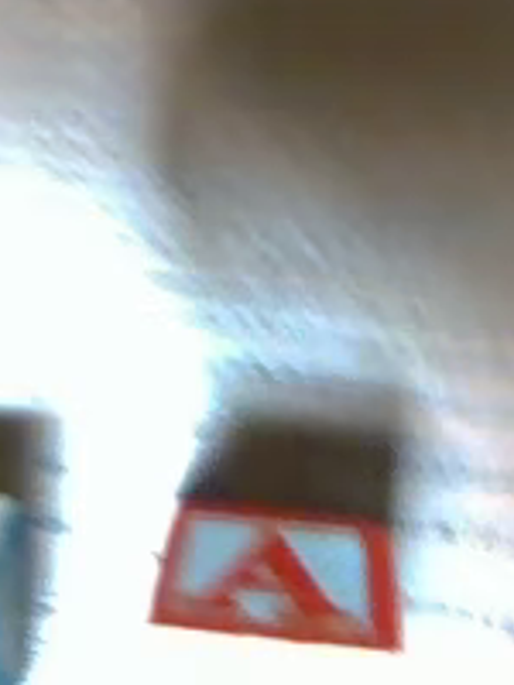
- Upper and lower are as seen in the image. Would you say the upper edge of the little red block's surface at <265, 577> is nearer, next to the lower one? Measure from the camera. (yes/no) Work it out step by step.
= Normal (right, down, forward): [0.03, -0.93, -0.38]
Result: no
